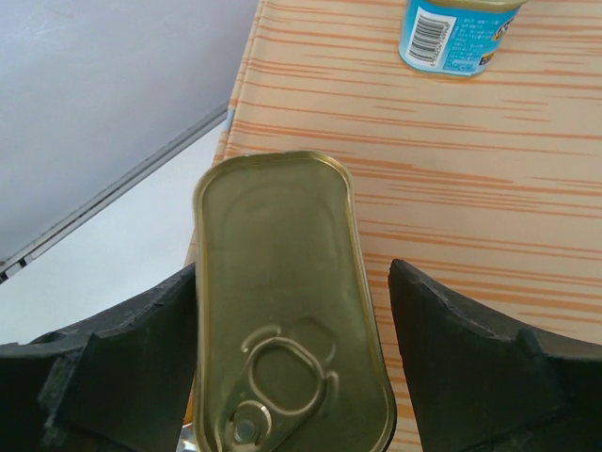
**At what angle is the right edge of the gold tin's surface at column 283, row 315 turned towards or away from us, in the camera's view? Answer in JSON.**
{"direction": "towards", "degrees": 4}

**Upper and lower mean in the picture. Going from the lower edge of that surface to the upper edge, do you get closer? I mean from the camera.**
No.

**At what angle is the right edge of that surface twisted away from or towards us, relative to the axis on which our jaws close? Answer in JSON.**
{"direction": "towards", "degrees": 1}

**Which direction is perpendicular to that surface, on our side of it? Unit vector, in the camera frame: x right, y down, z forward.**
x=-0.02, y=-0.39, z=-0.92

